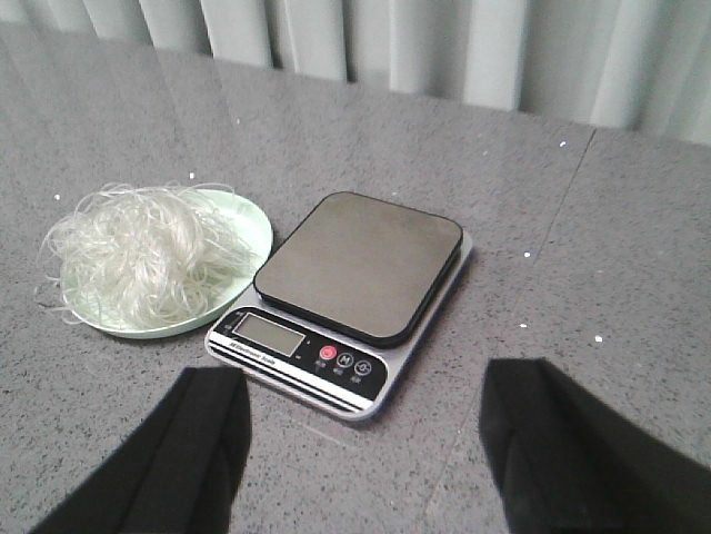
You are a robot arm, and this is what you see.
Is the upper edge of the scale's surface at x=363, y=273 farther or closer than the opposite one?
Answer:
Farther.
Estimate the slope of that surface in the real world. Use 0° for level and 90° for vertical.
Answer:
1°.
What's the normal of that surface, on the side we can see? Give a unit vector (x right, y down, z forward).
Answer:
(-0.08, -0.70, -0.71)
